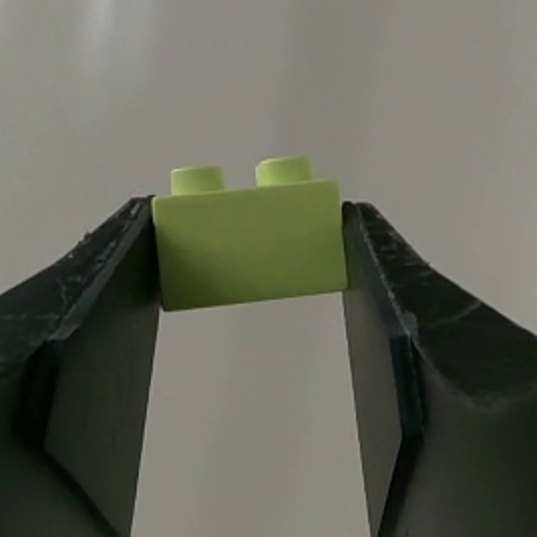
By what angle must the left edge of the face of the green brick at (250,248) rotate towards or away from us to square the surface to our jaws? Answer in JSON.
{"turn": "away", "degrees": 4}
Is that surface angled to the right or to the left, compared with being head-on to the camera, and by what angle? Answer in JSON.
{"direction": "right", "degrees": 2}
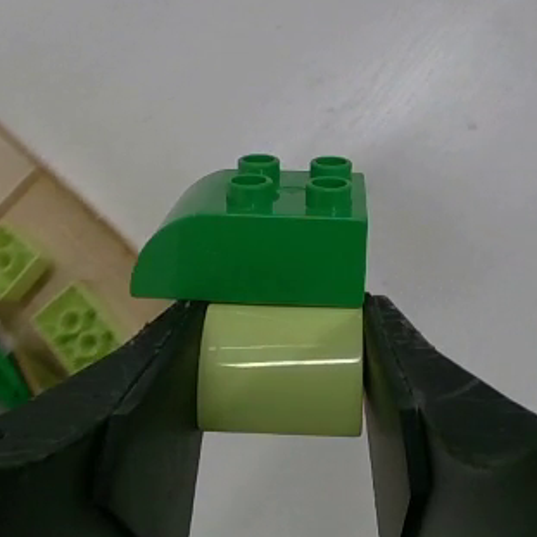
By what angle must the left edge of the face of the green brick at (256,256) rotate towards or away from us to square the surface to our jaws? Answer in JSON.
{"turn": "towards", "degrees": 7}
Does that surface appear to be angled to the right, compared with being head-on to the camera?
no
